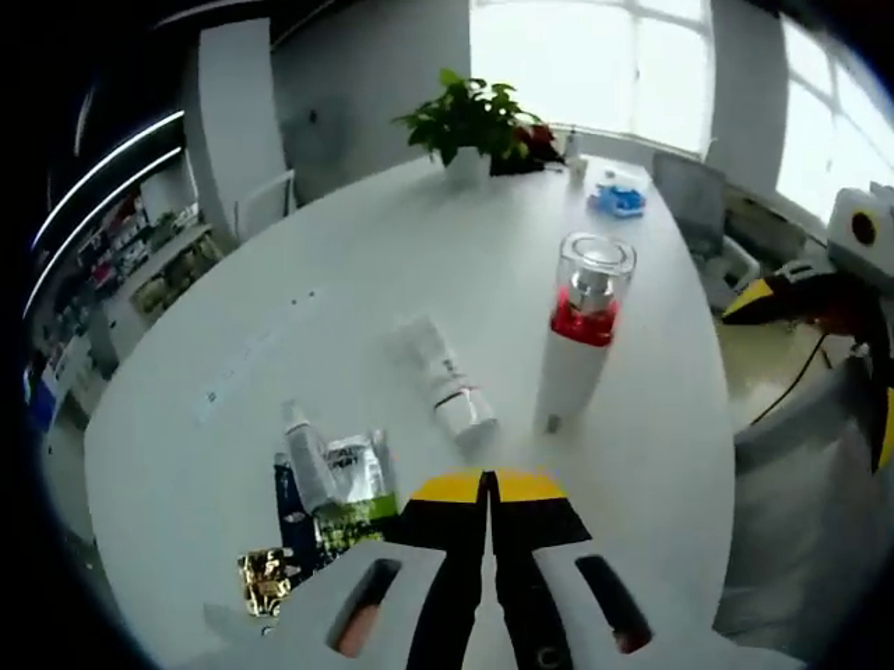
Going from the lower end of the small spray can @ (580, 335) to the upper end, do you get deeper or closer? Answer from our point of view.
Closer.
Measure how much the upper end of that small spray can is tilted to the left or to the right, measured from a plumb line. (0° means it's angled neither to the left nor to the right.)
1° left.
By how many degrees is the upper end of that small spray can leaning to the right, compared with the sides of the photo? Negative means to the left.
14
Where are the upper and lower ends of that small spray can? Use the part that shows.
(600, 236) and (552, 433)
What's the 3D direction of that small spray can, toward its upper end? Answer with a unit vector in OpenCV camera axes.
[-0.07, -0.80, -0.59]
